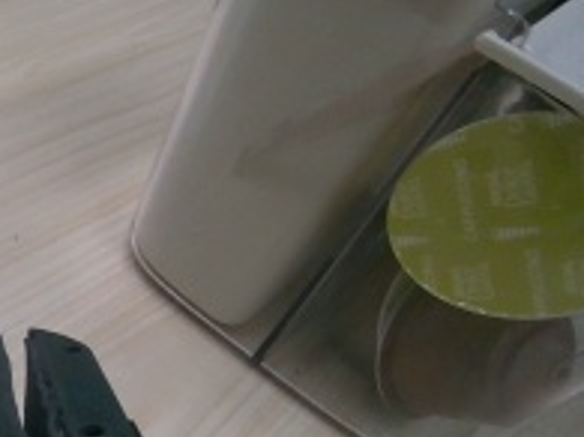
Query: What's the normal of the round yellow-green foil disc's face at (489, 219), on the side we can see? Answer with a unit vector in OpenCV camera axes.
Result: (-0.35, 0.40, -0.85)
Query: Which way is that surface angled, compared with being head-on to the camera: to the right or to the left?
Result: left
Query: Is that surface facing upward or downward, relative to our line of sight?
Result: down
